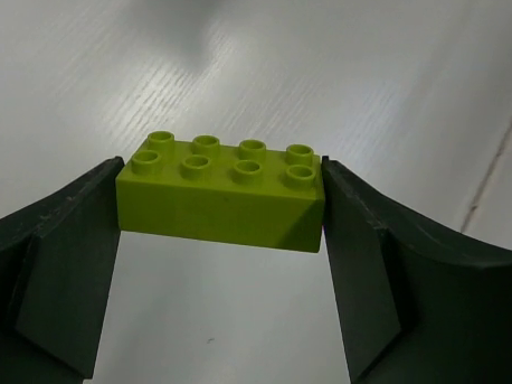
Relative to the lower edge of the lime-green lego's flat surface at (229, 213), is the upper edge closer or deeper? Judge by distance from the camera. Closer.
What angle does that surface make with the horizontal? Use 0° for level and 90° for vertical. 37°.
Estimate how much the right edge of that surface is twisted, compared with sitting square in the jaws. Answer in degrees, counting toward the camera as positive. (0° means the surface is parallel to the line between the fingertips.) 5
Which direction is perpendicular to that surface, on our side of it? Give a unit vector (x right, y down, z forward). x=-0.06, y=0.50, z=-0.87
